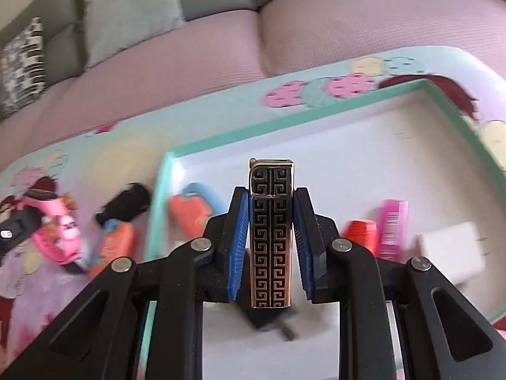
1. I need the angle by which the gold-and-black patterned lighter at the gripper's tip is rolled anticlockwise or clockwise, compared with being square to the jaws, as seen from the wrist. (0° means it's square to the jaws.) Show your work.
Ends: upper (272,159); lower (268,309)
Axis, lower to upper (right, down, forward): (0.03, -0.99, -0.10)
Fingers: (0.05, -0.48, 0.88)
Result: clockwise by 2 degrees
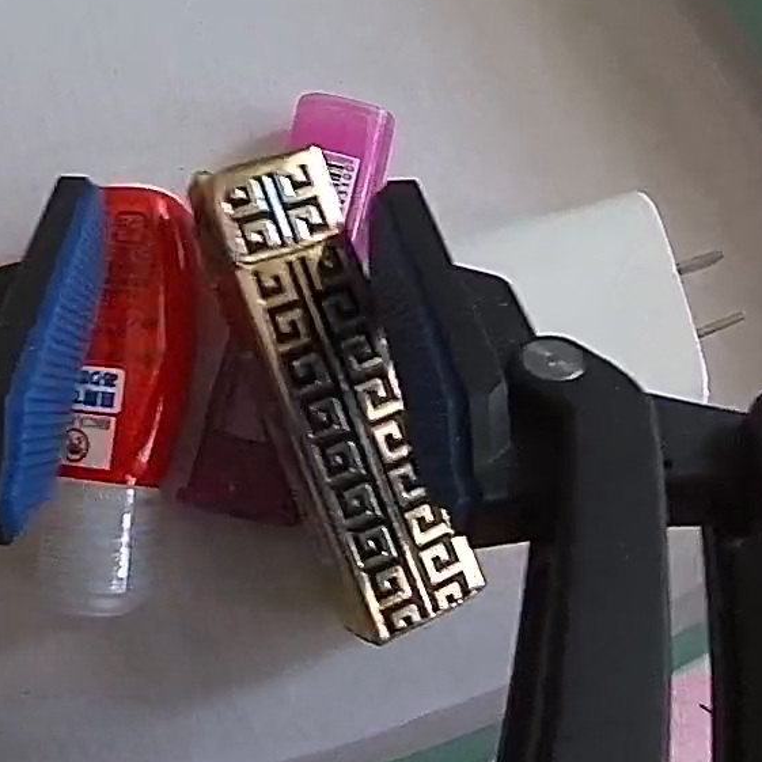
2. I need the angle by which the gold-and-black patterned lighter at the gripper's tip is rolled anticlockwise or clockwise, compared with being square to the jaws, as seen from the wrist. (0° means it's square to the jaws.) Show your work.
Ends: upper (245,158); lower (423,630)
Axis, lower to upper (right, down, forward): (-0.35, -0.93, -0.14)
Fingers: (-0.16, -0.67, 0.73)
Result: anticlockwise by 24 degrees
